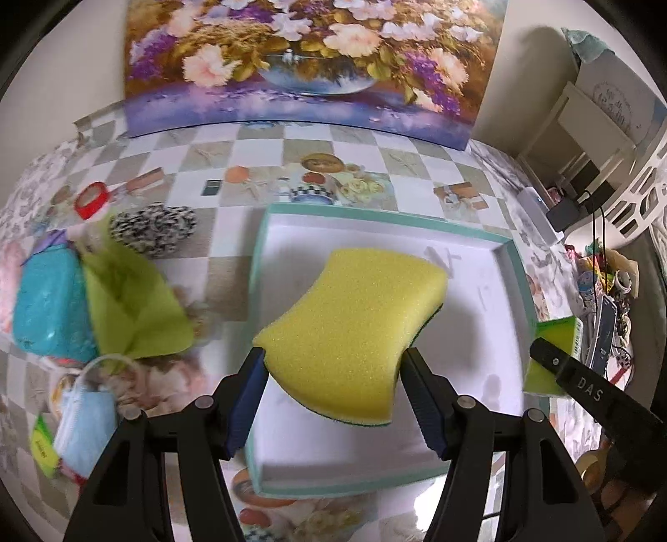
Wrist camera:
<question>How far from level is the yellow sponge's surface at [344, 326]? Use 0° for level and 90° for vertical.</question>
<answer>28 degrees</answer>
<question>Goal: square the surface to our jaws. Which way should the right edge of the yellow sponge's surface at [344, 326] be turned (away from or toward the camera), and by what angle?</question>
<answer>Turn it away from the camera by 11 degrees</answer>
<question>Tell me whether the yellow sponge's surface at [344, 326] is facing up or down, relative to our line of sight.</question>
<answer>Up</answer>
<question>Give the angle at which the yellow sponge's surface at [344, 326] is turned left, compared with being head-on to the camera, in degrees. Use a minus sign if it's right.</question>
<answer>9</answer>
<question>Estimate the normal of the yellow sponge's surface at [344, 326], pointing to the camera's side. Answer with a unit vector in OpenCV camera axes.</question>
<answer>x=-0.17, y=-0.73, z=-0.66</answer>
